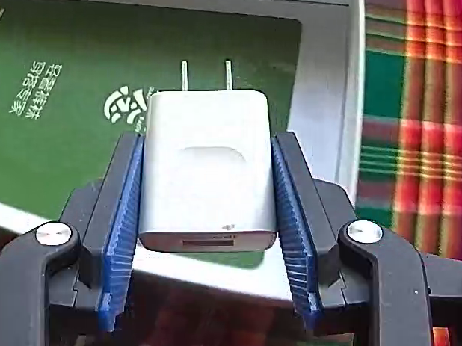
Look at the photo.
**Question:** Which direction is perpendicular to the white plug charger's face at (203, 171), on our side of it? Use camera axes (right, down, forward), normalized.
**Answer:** x=0.02, y=-0.35, z=-0.93

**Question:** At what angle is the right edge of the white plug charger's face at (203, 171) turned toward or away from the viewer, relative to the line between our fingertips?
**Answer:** 2 degrees toward the viewer

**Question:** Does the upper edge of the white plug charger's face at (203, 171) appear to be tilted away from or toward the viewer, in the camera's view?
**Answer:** away from the viewer

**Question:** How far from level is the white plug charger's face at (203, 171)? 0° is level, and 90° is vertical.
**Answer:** 5 degrees

